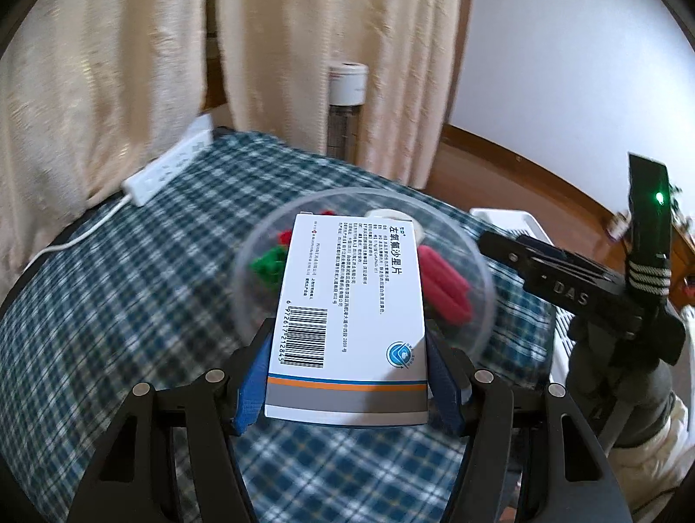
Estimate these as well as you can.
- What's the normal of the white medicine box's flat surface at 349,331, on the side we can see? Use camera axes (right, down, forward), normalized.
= (0.02, -0.52, -0.86)
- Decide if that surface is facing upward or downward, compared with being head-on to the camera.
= upward
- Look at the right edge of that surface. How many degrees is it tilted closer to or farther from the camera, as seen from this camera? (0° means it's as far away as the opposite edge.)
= farther from the camera by 1°
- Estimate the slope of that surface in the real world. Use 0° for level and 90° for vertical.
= 9°
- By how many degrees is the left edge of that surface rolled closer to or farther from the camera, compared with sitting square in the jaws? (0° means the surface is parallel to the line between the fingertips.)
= 0°
